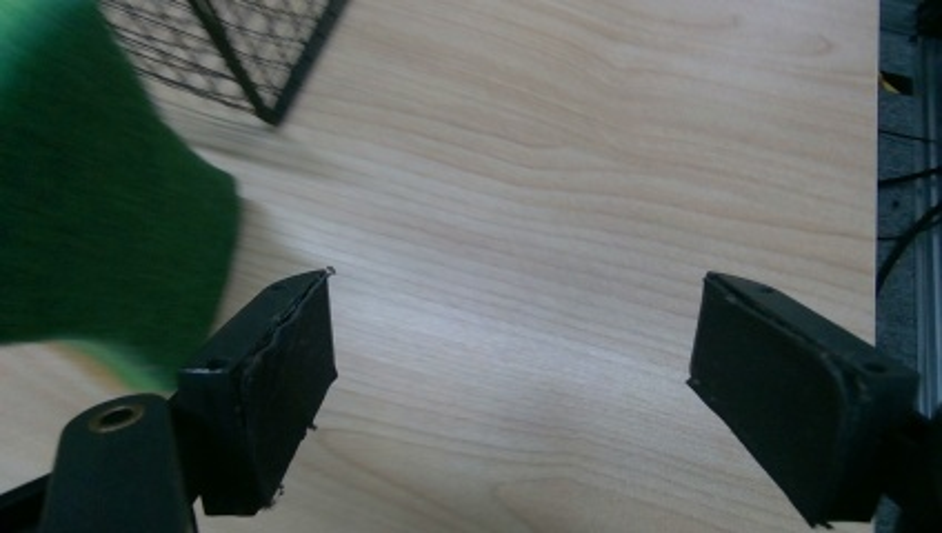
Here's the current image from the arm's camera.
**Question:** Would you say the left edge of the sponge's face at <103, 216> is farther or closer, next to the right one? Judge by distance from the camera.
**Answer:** closer

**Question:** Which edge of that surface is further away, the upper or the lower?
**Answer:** lower

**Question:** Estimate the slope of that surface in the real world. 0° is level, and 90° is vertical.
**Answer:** 87°

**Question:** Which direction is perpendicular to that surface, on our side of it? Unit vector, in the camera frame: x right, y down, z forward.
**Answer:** x=0.98, y=0.18, z=0.02

